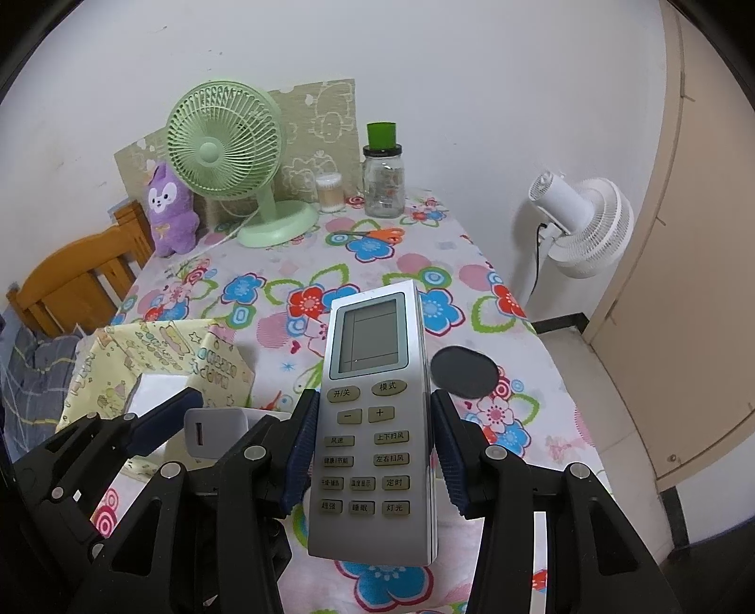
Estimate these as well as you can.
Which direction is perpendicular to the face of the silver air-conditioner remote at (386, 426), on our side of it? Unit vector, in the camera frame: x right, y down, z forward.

[-0.35, -0.62, -0.71]

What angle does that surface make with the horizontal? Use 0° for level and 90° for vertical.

18°

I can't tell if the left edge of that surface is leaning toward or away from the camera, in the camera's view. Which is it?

Away from the camera

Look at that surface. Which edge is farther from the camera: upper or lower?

The upper edge

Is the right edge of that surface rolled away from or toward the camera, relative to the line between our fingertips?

Toward the camera

